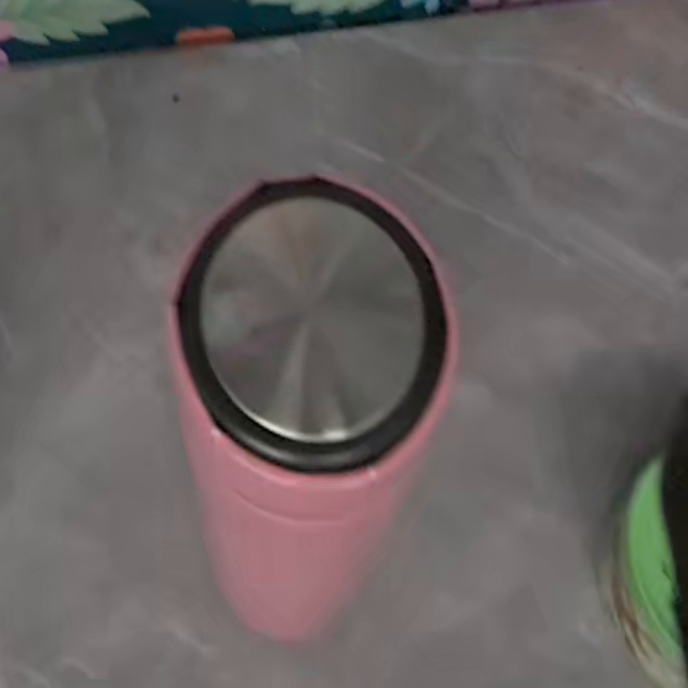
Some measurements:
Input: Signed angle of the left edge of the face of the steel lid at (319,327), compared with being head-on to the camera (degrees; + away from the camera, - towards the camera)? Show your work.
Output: Normal (right, down, forward): x=0.09, y=-0.30, z=-0.95
Result: -4
